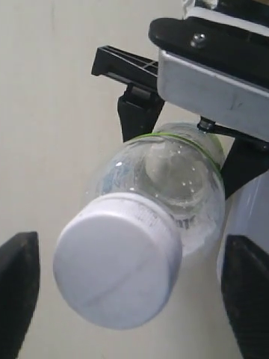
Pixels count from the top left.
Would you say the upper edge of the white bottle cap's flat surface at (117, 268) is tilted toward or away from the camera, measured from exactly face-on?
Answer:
toward
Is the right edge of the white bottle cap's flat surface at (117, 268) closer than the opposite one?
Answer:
yep
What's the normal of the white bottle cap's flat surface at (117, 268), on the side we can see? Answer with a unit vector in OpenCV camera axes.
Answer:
x=-0.28, y=0.17, z=-0.94
